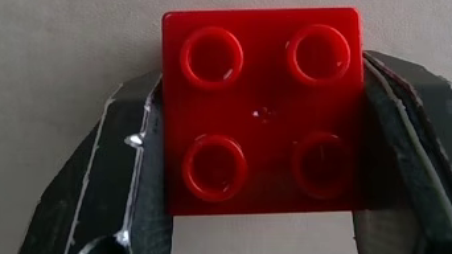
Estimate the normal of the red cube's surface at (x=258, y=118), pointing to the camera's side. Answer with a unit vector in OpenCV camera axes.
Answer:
[-0.03, 0.14, -0.99]
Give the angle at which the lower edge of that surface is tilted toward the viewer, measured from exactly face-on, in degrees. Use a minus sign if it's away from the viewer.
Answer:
-7
